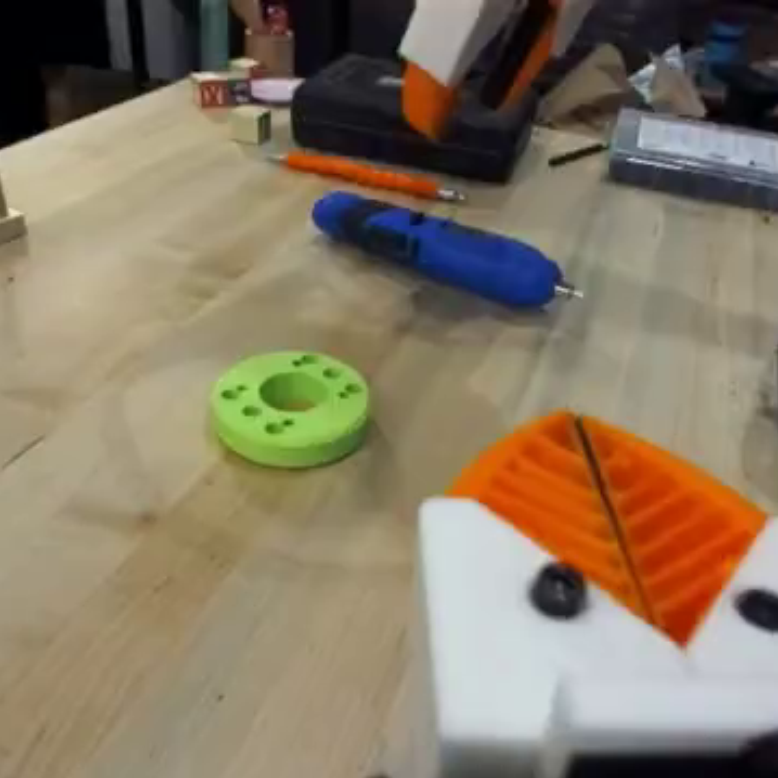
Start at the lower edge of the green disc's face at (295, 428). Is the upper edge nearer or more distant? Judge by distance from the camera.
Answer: more distant
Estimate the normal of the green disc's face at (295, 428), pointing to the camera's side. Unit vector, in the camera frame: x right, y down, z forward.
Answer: x=0.08, y=-0.80, z=-0.59
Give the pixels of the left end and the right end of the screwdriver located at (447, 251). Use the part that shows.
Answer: (314, 206) and (580, 298)
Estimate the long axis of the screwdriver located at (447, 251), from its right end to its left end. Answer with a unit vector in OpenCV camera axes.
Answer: x=-0.82, y=-0.37, z=0.44
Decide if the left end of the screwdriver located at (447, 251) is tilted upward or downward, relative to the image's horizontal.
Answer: up
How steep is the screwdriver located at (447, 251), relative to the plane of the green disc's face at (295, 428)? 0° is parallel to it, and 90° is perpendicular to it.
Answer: 2 degrees
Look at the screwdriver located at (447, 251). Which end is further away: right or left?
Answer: left
